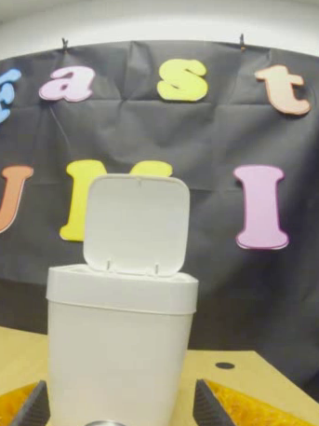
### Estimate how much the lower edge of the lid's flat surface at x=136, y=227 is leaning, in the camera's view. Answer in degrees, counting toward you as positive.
2

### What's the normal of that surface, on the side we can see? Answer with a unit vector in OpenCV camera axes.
x=0.00, y=-0.09, z=-1.00

